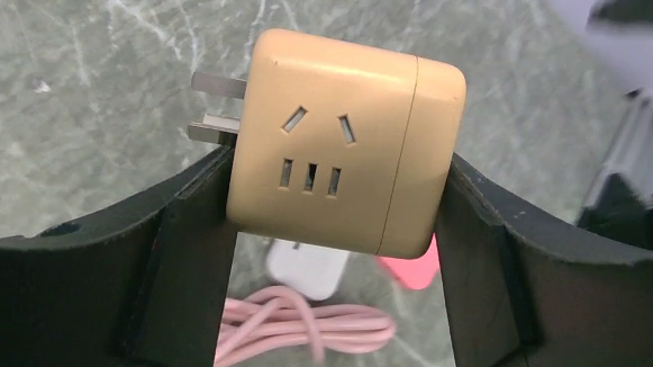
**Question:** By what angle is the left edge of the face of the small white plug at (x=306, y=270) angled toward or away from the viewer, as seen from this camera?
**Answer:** 20° toward the viewer

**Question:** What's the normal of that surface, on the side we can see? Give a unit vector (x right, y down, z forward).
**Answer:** x=0.39, y=-0.26, z=-0.89

